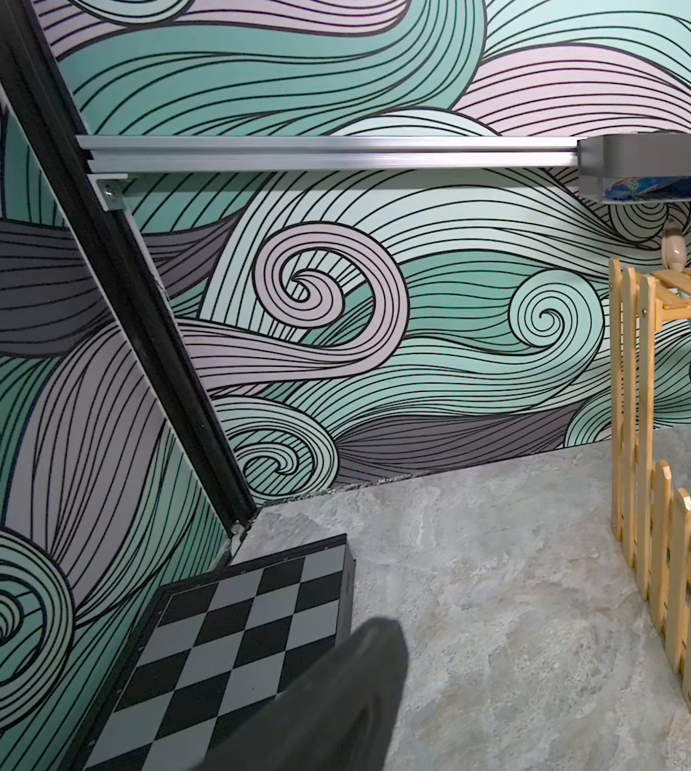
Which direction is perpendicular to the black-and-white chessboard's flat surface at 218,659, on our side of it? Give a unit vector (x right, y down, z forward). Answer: (-0.24, -0.90, -0.36)
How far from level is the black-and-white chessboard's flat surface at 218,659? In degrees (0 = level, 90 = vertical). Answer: 0 deg
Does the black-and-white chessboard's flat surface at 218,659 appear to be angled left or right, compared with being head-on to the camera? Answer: left
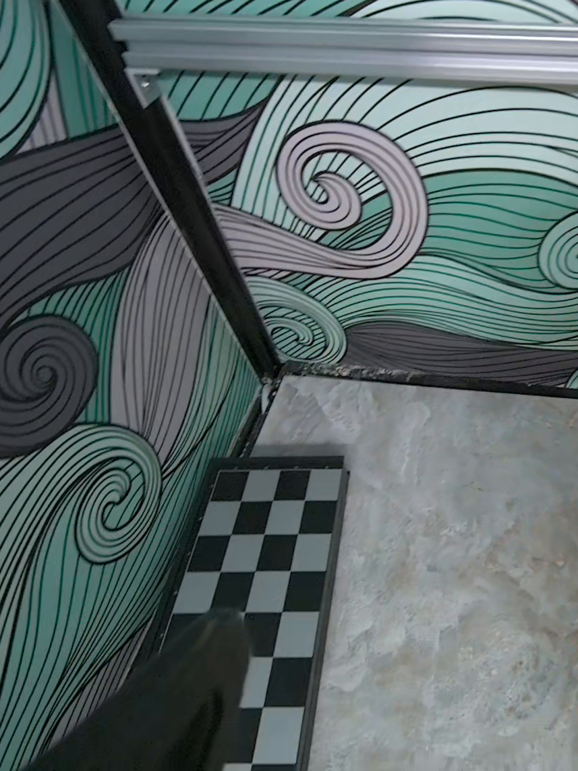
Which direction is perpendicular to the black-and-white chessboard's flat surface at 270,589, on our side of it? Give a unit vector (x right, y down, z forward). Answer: (-0.28, -0.61, -0.74)
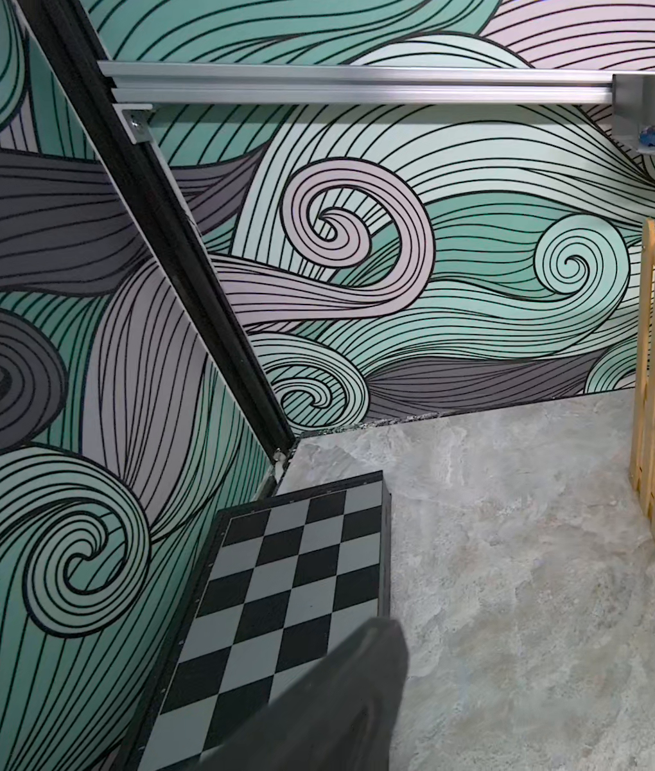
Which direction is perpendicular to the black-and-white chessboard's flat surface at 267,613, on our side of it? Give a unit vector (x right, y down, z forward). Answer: (-0.30, -0.83, -0.47)
